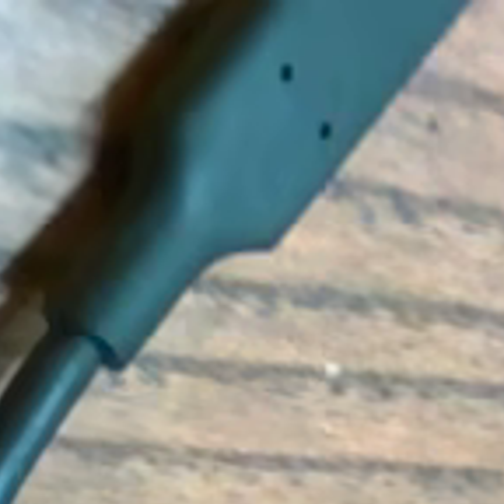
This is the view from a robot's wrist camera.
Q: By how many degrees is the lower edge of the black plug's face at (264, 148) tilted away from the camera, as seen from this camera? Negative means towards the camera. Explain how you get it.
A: Normal (right, down, forward): (0.68, 0.13, -0.72)
Result: 6
